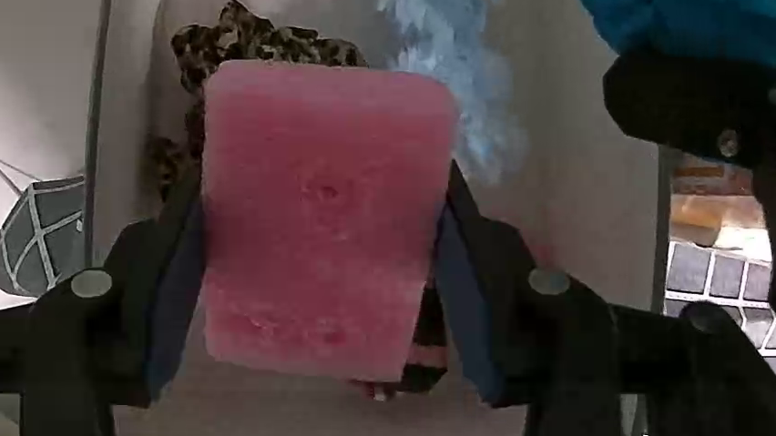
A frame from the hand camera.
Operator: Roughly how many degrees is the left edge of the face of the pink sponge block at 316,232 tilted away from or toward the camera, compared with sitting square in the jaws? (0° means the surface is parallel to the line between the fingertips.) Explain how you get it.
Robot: Normal (right, down, forward): [0.07, 0.49, -0.87]
Line between the fingertips: [0.99, -0.02, 0.14]
Result: 3 degrees away from the camera
